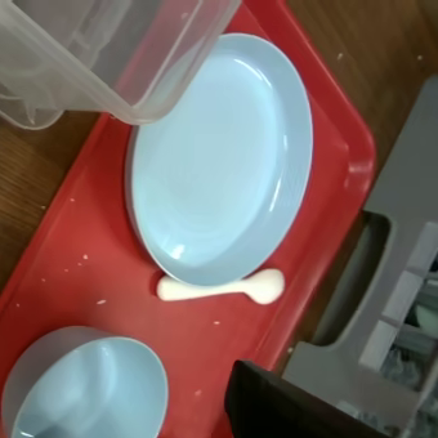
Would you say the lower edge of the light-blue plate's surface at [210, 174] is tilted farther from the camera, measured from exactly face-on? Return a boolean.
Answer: True
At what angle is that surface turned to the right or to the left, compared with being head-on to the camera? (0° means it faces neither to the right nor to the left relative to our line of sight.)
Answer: To the right by 48 degrees
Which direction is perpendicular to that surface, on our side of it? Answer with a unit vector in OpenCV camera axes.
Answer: (0.75, 0.18, -0.64)
